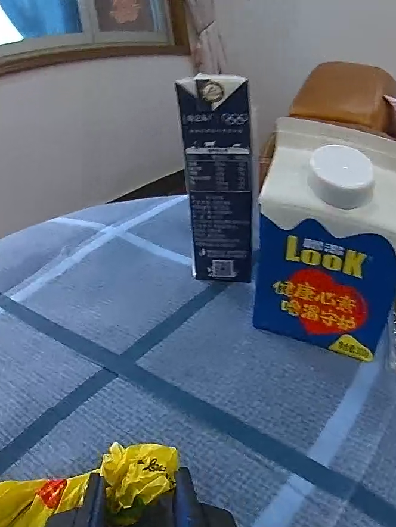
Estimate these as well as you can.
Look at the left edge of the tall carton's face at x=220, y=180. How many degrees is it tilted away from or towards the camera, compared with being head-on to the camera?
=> 3° away.
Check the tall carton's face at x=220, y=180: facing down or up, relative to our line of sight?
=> Down.
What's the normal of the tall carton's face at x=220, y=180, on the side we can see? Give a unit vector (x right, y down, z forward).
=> x=-0.11, y=0.50, z=-0.86
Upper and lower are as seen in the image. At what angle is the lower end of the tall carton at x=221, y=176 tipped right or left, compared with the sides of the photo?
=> 6° right.
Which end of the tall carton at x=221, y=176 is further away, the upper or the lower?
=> Lower.
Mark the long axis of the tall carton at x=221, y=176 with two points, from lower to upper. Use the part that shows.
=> x=229, y=282 and x=207, y=73
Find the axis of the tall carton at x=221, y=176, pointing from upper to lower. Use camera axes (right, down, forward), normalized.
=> x=0.08, y=0.86, z=0.50
